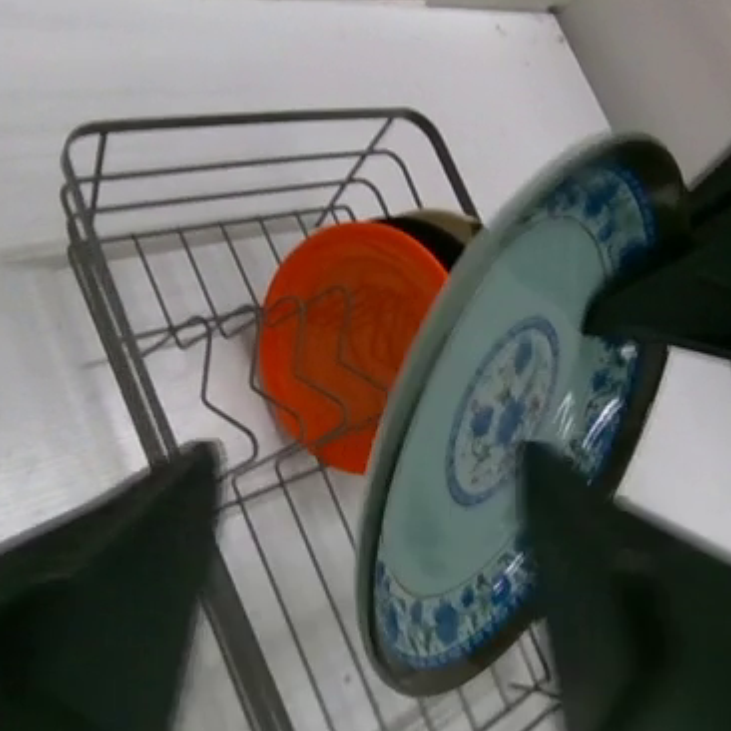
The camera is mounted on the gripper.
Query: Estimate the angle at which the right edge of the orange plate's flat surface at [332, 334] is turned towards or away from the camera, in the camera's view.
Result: towards the camera by 33°
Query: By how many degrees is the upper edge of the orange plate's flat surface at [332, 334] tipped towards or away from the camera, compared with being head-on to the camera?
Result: towards the camera by 9°
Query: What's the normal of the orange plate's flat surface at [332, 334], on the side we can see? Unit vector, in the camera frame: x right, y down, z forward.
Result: (-0.50, 0.16, -0.85)
